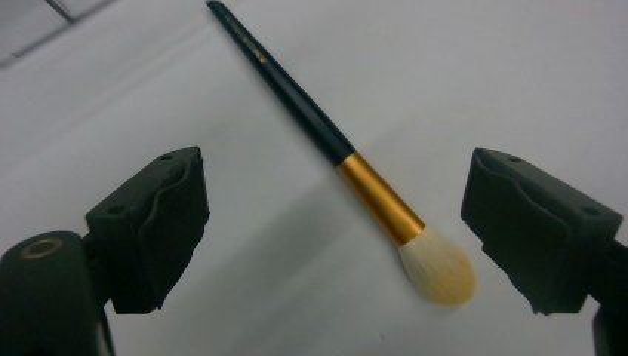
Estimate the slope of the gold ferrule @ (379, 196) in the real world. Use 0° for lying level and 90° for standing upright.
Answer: 0°
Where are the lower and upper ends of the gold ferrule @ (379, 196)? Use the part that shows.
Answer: (413, 236) and (346, 159)
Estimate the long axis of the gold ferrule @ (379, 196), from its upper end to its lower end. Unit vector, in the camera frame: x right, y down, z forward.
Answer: (0.65, 0.76, -0.09)
